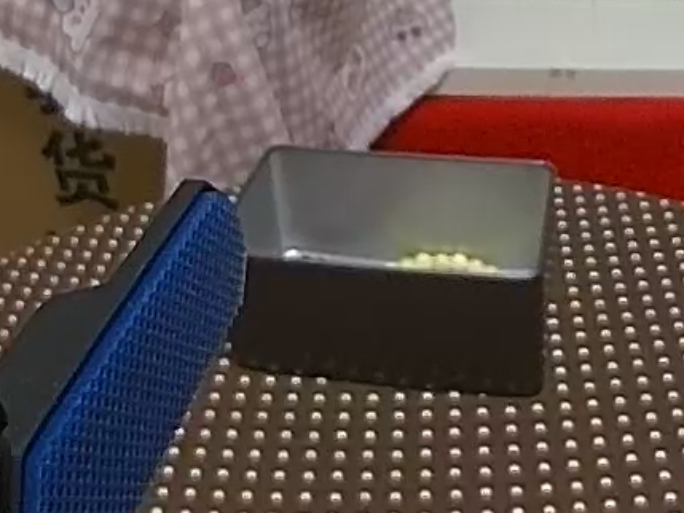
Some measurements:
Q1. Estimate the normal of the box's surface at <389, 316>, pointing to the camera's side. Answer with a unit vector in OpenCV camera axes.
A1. x=-0.24, y=0.58, z=-0.78

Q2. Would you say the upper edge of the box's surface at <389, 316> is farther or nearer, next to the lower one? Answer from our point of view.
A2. nearer

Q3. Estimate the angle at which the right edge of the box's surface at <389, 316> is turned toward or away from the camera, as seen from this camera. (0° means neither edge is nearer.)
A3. toward the camera by 14°

